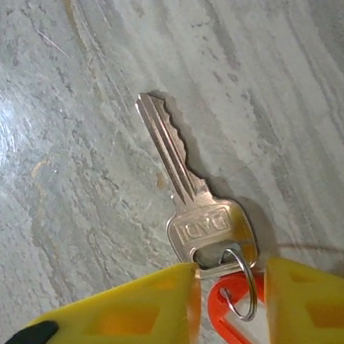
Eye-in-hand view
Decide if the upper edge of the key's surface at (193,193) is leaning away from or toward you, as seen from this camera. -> toward me
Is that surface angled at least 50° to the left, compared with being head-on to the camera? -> no
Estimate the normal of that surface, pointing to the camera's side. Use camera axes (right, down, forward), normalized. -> x=-0.55, y=0.25, z=-0.80
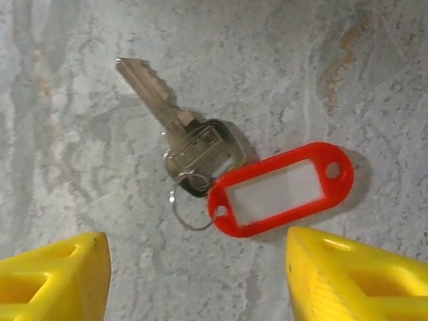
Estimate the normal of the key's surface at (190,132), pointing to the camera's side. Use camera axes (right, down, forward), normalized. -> x=0.01, y=0.15, z=-0.99
